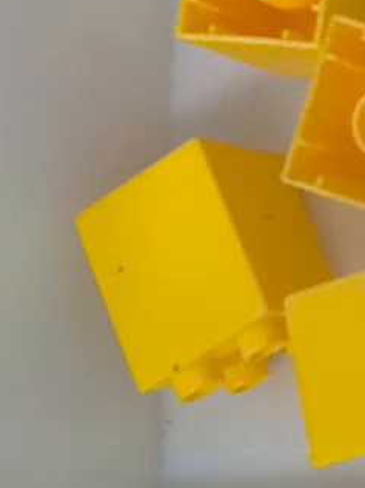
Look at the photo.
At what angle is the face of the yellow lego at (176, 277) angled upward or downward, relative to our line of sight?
Up by 1 degree
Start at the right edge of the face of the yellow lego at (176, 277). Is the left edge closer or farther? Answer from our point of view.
Farther
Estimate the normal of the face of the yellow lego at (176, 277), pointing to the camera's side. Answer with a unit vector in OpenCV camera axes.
[-0.58, -0.04, -0.81]
